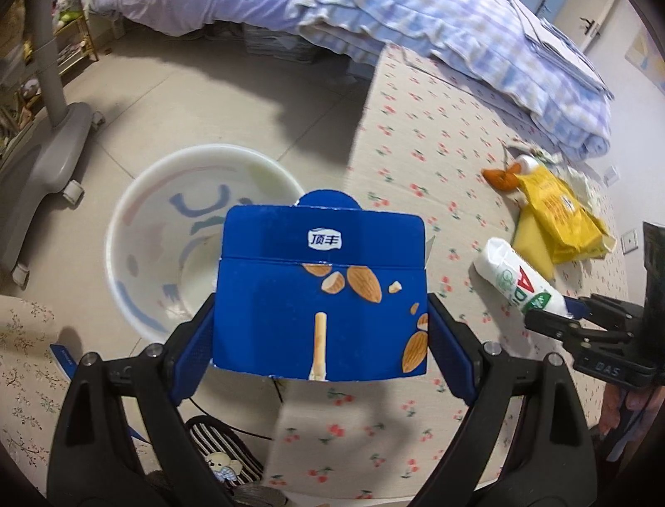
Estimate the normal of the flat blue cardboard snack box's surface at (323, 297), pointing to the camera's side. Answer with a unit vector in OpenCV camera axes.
[0.08, -0.17, -0.98]
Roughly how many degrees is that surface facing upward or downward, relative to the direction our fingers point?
30° up.
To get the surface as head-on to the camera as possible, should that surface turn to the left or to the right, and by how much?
Turn it 3° left.
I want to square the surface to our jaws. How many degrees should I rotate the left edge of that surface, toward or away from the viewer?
Turn it 2° away from the viewer.
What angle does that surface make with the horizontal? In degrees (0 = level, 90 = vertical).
11°.
